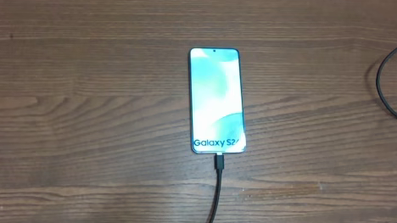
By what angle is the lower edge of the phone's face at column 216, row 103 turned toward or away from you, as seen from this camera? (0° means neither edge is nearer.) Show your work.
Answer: Normal (right, down, forward): [0.11, -0.32, -0.94]
Result: 20 degrees toward me
